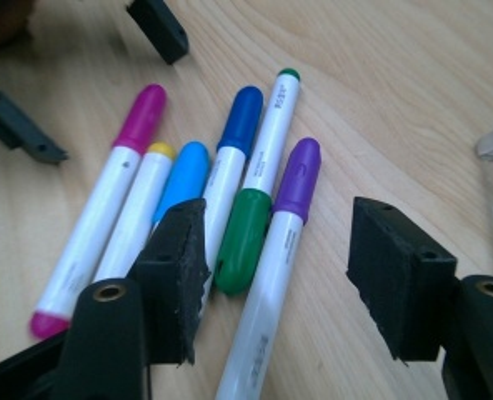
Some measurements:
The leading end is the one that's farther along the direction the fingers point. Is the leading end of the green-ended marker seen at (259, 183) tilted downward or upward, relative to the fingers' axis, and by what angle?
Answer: Up by 43 degrees.
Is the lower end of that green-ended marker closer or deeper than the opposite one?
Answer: Closer.
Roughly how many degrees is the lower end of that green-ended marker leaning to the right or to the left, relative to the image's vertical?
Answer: Left by 16 degrees.
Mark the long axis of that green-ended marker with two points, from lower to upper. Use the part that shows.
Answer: (228, 294) and (291, 69)
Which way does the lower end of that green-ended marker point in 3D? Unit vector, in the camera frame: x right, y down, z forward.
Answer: (-0.25, 0.84, -0.48)
